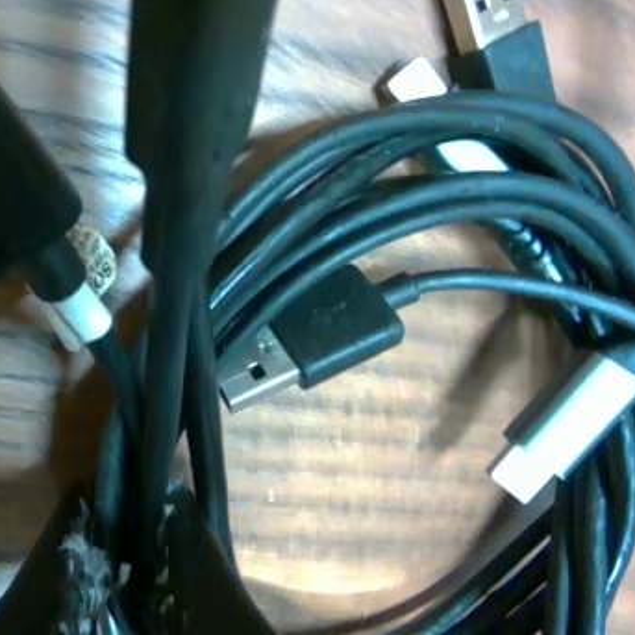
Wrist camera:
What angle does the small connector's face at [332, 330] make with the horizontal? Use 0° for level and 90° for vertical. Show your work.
Normal (right, down, forward): [0.37, -0.07, -0.93]
Up: [0.54, 0.16, -0.83]
Result: 18°.
